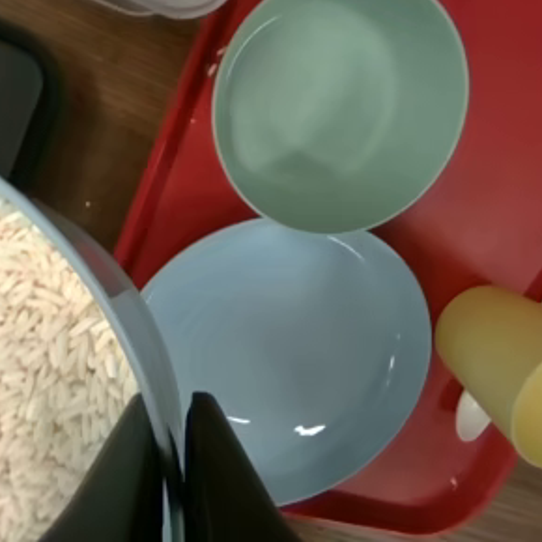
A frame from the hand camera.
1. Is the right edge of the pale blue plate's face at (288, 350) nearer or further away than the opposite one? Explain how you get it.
Normal (right, down, forward): (0.28, 0.40, -0.87)
Result: further away
